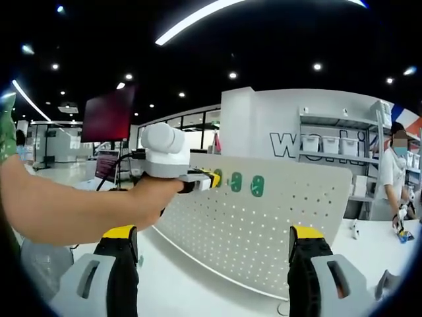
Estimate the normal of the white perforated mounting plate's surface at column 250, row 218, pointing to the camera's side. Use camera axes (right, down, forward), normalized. (-0.63, -0.01, -0.77)
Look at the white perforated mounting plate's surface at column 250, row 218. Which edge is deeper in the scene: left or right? the left edge
